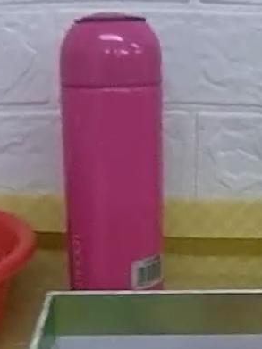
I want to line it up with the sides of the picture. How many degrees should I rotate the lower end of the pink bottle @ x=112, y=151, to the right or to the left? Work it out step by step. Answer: Ends: lower x=115, y=289; upper x=111, y=13
Result: turn it to the left by 1°
